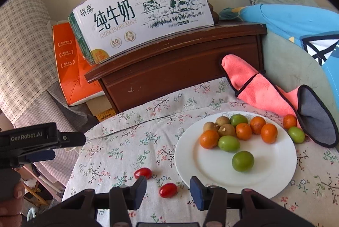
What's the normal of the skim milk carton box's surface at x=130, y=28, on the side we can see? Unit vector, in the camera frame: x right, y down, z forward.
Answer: x=0.06, y=0.46, z=-0.89
